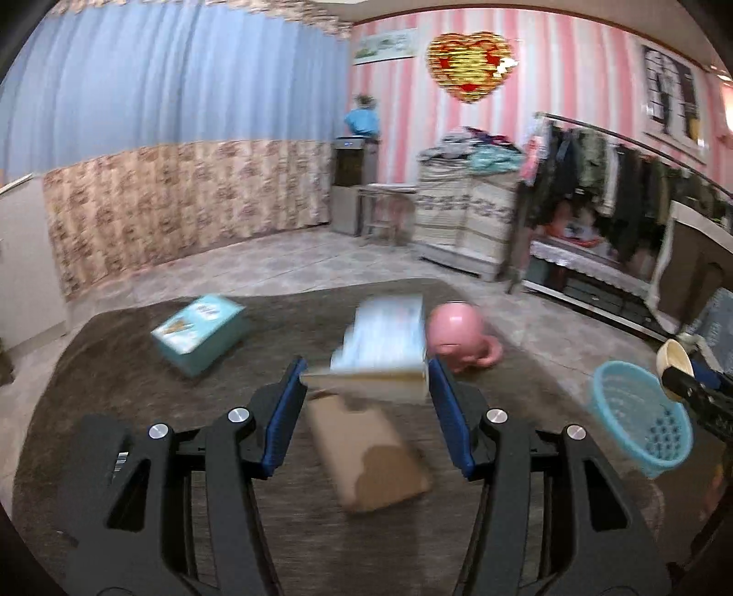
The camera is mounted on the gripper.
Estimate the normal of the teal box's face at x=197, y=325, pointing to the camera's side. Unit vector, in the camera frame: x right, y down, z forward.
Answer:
[0.14, -0.82, -0.55]
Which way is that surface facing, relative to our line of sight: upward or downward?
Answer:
Up
